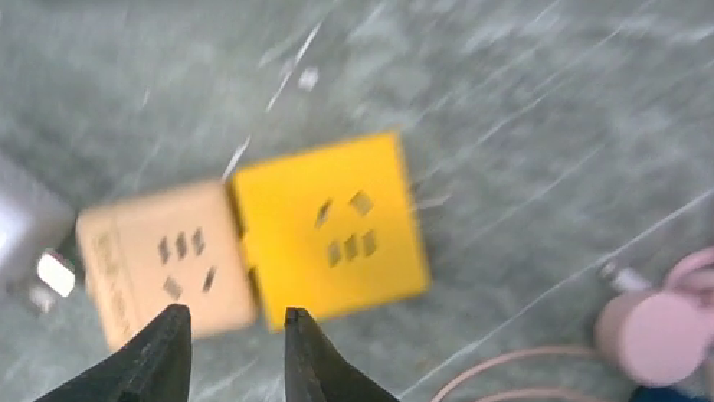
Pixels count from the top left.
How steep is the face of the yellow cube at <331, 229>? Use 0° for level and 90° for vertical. 3°
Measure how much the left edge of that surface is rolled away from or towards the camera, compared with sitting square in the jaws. 2° away
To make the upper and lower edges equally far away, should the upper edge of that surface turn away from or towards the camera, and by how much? turn it 3° away from the camera
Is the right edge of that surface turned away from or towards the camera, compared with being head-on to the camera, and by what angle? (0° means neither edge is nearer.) 5° away
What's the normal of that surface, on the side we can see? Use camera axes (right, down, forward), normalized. [0.12, 0.00, -0.99]
